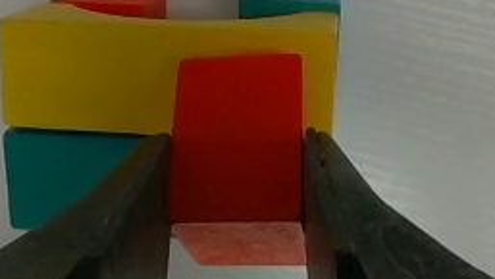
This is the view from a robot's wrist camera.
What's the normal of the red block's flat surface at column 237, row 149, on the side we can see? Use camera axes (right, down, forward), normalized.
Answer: [-0.08, -0.43, -0.90]
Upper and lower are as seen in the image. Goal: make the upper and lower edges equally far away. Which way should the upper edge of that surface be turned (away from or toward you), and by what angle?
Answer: Turn it toward me by 25°.
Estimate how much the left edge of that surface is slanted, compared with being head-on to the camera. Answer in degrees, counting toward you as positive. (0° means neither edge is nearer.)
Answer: -6
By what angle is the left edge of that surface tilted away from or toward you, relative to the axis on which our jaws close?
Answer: Away from me by 3°.
